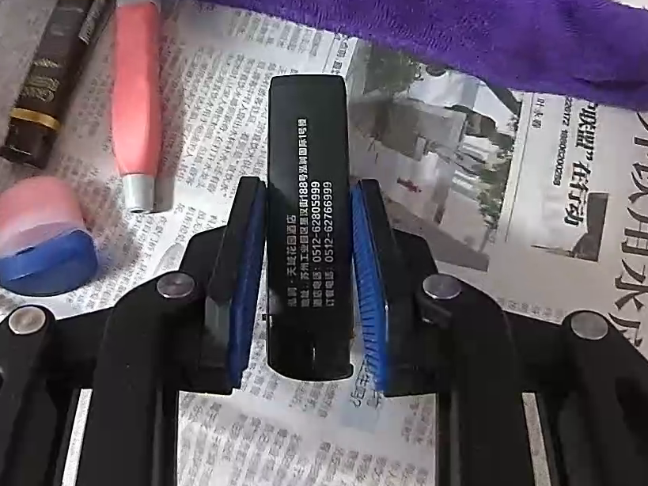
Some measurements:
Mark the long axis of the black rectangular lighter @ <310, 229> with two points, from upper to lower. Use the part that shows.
<309, 74> and <311, 381>
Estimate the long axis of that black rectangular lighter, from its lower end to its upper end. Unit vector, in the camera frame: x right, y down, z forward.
[-0.01, -1.00, 0.07]
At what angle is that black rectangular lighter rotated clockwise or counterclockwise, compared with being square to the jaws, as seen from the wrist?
0°
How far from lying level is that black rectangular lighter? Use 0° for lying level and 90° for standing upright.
3°
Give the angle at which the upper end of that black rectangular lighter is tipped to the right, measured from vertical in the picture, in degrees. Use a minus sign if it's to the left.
0
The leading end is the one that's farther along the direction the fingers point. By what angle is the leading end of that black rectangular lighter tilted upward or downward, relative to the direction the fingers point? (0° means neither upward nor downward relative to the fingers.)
upward by 50°
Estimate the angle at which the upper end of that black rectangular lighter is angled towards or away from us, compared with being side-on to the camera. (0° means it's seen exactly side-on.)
away from us by 7°
